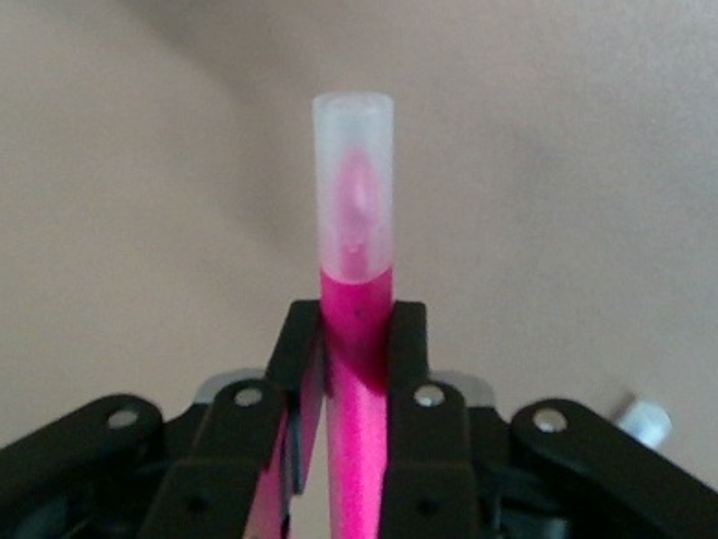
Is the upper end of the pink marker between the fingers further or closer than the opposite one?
Closer.
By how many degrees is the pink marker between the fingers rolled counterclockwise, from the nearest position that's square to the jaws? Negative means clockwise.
-2
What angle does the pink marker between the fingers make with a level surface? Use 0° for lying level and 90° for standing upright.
12°.
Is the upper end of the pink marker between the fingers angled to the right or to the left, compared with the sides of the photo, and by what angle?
0°.
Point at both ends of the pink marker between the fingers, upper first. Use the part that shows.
(353, 92) and (356, 538)
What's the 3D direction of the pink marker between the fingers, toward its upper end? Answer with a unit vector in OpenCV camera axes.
x=-0.01, y=-0.89, z=-0.45
